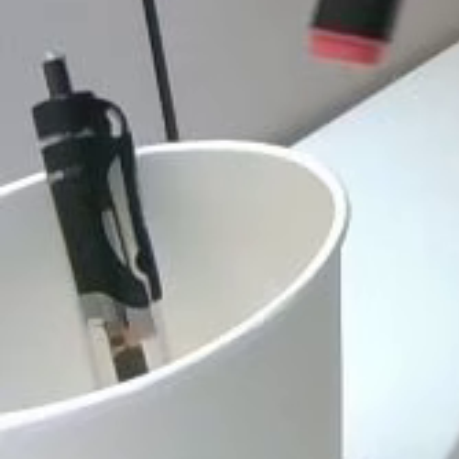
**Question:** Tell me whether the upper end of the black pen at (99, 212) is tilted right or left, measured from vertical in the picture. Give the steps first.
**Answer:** Ends: upper (61, 53); lower (138, 375)
Result: left

